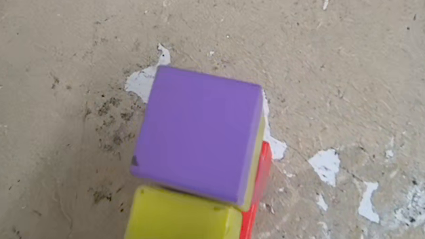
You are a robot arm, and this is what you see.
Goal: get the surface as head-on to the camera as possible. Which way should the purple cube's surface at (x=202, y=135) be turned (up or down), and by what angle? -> turn it 11° down
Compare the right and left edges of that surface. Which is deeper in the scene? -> the left edge
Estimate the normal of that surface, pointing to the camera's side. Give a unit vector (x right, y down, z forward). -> (-0.13, -0.21, -0.97)
